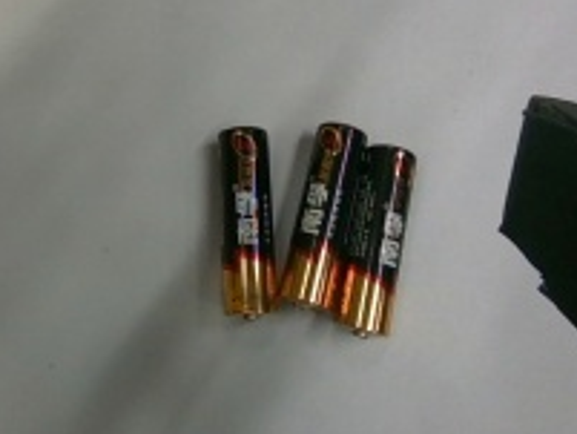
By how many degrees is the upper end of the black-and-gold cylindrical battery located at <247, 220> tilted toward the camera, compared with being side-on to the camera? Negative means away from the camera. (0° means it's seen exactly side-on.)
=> -6
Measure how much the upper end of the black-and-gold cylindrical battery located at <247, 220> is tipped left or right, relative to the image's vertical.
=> left by 1°
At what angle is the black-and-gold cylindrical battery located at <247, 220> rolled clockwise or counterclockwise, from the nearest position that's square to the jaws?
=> 0°
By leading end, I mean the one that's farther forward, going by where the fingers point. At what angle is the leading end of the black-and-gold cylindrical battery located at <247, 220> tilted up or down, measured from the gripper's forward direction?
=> up by 57°
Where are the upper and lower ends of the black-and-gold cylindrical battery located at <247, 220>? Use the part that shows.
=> <245, 127> and <249, 317>
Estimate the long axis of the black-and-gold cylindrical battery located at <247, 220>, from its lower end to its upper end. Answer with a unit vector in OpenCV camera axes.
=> (-0.03, -0.99, 0.10)
